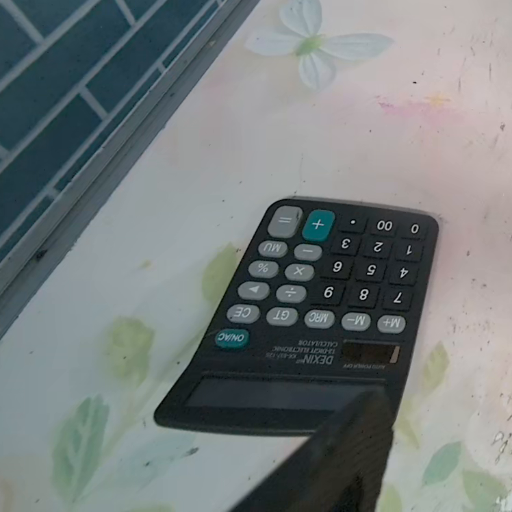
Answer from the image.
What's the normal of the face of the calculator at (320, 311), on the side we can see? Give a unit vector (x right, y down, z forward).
x=-0.24, y=-0.48, z=-0.84
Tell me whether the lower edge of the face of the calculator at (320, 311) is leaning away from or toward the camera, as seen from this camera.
Toward the camera
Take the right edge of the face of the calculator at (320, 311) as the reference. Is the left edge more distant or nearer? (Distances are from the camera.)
More distant
